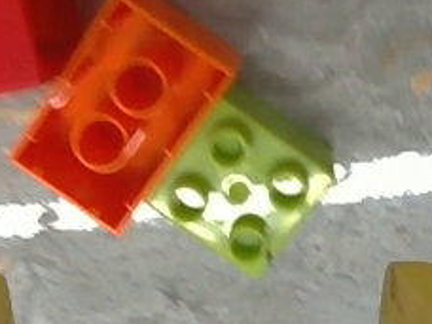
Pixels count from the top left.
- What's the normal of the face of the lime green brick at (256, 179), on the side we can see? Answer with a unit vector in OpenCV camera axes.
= [-0.10, 0.30, -0.95]
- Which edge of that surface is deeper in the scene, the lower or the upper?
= The lower edge
